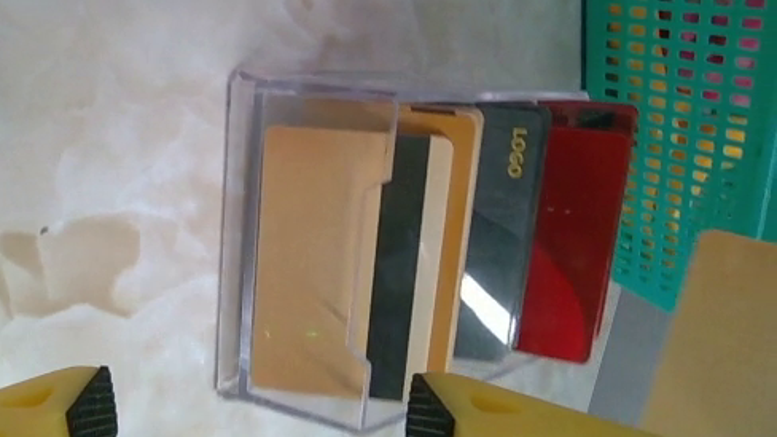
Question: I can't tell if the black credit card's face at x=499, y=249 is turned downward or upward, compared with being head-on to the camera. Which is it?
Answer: down

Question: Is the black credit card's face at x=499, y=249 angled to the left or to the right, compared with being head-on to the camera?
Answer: right

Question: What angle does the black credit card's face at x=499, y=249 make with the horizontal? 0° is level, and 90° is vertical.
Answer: 34 degrees

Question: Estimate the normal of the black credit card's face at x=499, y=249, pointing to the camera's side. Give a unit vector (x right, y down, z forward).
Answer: (0.38, 0.30, -0.88)

